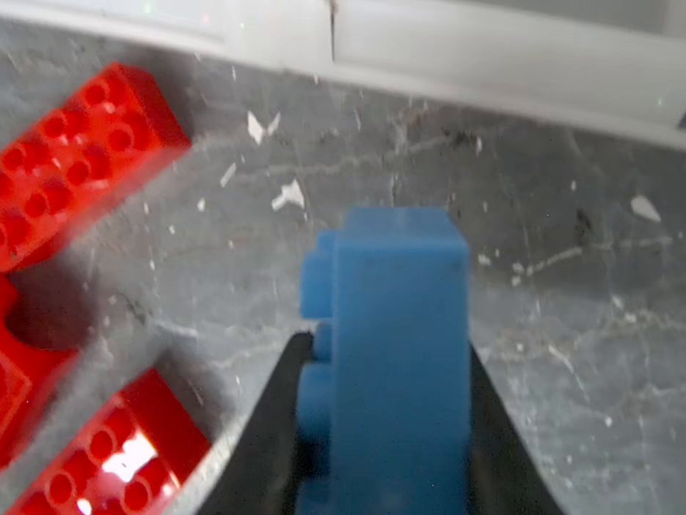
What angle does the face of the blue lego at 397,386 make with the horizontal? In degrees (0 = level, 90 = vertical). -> 9 degrees.
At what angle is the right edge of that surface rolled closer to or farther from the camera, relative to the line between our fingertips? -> 1 degree farther from the camera.
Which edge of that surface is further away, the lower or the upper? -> The lower edge.
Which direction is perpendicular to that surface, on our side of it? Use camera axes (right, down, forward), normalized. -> (-0.05, 0.23, -0.97)
